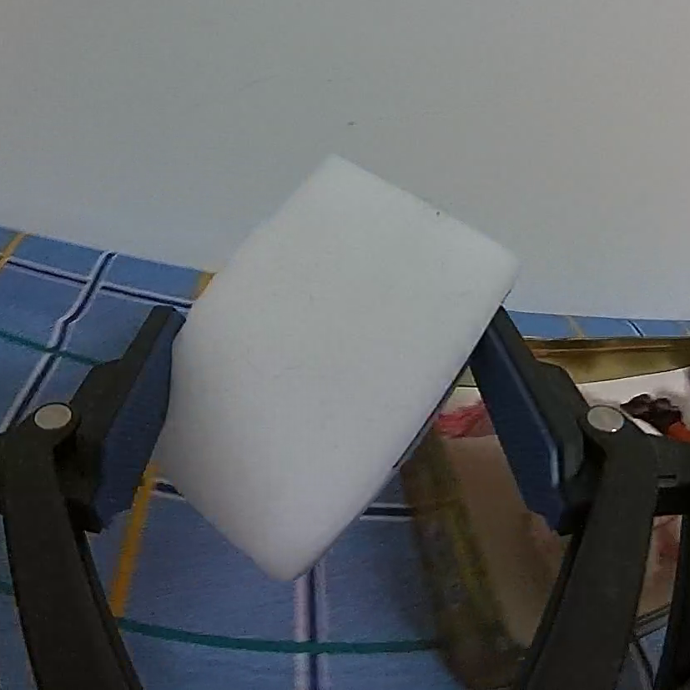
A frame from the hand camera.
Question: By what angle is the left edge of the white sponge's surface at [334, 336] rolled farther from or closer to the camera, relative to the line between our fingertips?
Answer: 8° farther from the camera

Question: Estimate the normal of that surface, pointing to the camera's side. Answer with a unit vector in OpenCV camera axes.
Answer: x=-0.08, y=-0.15, z=-0.99

